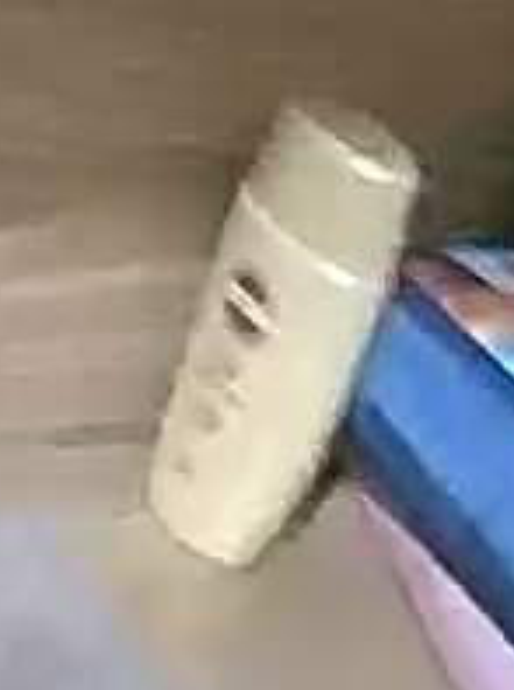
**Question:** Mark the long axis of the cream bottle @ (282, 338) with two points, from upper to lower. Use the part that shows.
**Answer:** (353, 110) and (204, 563)

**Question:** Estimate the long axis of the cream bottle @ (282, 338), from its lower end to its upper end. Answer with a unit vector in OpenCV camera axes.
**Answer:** (0.29, -0.85, -0.43)

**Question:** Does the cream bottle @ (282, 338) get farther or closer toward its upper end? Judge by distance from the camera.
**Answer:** closer

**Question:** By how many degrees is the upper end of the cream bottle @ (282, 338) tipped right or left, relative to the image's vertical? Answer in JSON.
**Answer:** {"direction": "right", "degrees": 18}

